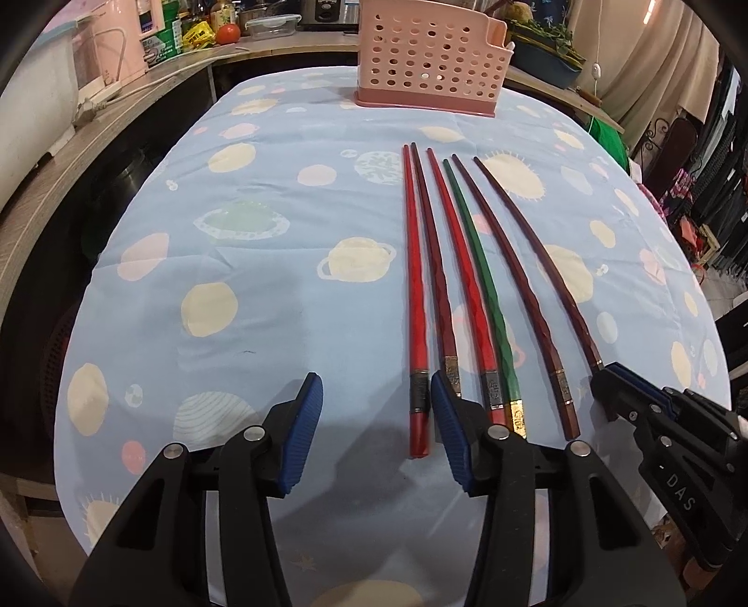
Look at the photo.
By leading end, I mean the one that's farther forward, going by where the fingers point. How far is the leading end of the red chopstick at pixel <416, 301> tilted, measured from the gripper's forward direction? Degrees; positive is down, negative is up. -45
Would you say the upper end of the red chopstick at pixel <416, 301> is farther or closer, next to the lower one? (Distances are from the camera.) Farther.
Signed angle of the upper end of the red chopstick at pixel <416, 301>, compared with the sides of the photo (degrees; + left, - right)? 2
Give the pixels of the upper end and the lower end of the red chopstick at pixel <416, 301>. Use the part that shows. <405, 145> and <418, 458>
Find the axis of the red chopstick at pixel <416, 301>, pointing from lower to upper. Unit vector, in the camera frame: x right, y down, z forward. (0.04, -0.87, 0.50)
